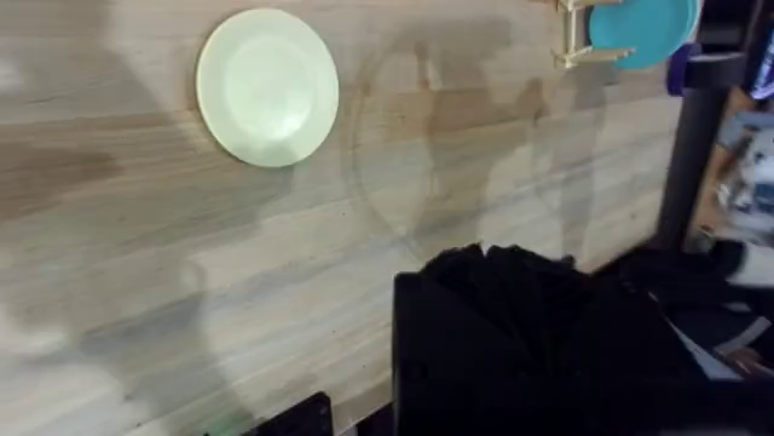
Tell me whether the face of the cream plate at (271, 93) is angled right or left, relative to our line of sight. right
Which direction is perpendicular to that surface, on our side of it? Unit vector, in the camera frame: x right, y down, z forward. x=0.63, y=0.22, z=-0.74
